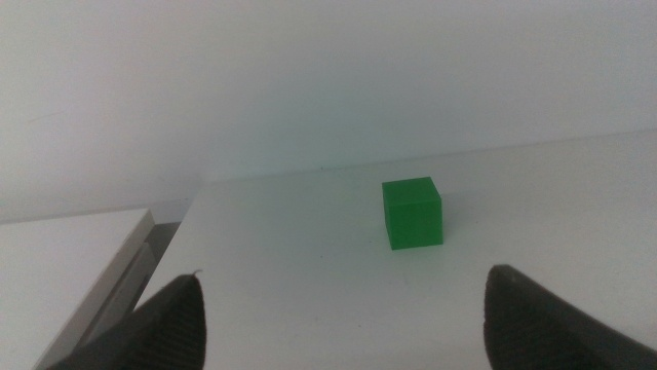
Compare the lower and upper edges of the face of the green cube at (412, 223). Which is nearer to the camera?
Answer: upper
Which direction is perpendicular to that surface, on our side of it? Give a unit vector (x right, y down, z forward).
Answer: [0.00, 0.46, -0.89]
